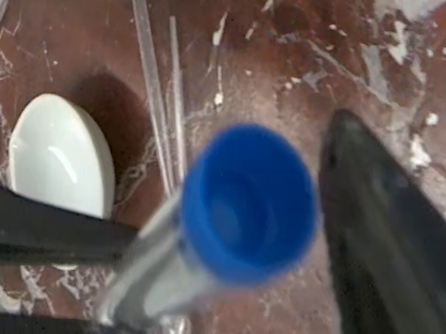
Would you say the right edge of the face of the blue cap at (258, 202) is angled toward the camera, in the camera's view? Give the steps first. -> Normal (right, down, forward): x=0.13, y=-0.05, z=-0.99
Result: No
